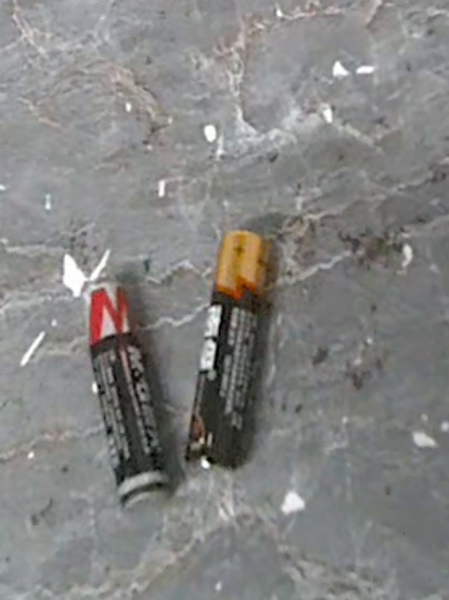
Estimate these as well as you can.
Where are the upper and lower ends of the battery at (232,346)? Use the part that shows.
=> (250,231) and (214,465)
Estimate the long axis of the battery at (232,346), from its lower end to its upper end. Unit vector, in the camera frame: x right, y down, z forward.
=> x=0.16, y=-0.95, z=0.28
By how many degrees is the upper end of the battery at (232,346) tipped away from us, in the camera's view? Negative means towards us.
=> 14
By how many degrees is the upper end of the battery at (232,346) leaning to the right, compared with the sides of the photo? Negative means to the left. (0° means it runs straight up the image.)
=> 9
